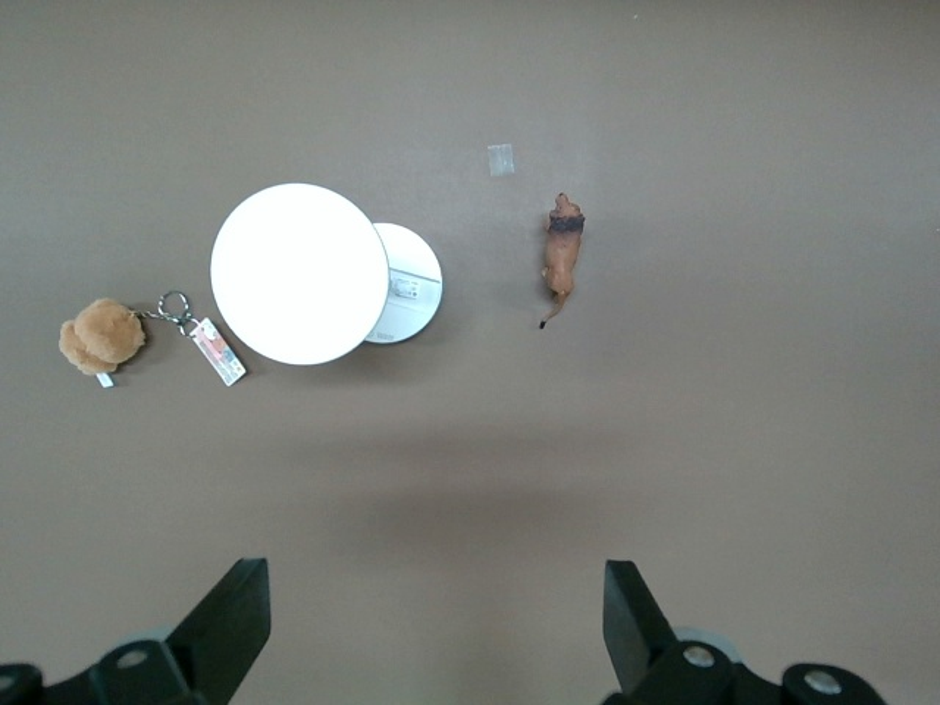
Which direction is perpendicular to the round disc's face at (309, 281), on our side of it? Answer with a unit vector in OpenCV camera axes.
x=-0.01, y=0.11, z=-0.99
